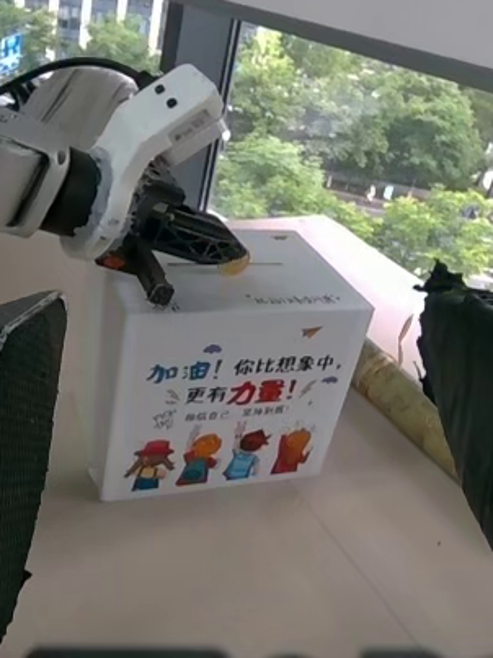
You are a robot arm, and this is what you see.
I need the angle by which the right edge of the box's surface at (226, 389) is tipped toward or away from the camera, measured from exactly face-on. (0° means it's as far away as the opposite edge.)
away by 23°
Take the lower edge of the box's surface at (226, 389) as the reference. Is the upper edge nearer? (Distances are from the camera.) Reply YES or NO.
YES
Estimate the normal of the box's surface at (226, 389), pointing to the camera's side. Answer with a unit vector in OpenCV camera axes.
(0.36, 0.46, -0.82)
